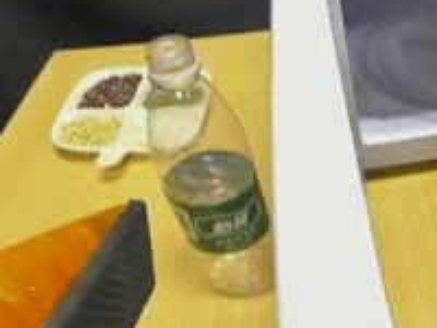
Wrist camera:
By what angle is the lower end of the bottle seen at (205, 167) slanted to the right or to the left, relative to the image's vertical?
right by 18 degrees

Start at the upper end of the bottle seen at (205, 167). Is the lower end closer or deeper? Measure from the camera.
deeper

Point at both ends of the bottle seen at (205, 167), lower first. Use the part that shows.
(251, 295) and (165, 36)

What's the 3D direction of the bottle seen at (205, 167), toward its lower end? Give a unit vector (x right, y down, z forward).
x=0.22, y=0.84, z=0.50

